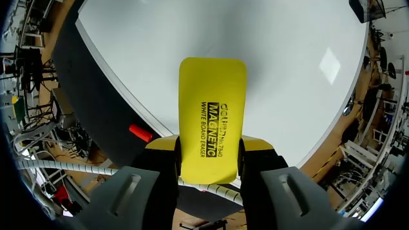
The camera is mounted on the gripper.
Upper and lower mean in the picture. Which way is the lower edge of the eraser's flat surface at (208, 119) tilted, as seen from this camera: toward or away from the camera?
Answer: Away from the camera.
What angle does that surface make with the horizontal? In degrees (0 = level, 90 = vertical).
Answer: 7 degrees.
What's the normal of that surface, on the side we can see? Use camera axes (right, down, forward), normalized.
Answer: x=-0.01, y=0.21, z=-0.98
